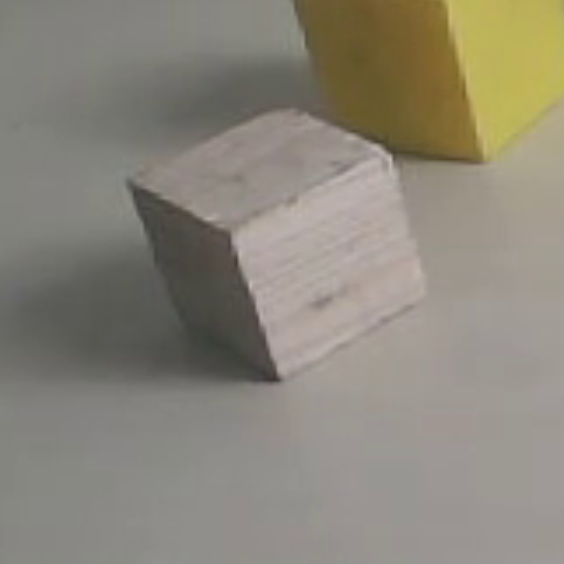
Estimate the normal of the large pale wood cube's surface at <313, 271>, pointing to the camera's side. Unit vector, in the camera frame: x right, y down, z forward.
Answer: x=0.54, y=0.31, z=-0.78
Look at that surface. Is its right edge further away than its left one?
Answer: Yes
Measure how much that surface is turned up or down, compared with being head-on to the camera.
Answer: Down by 22 degrees
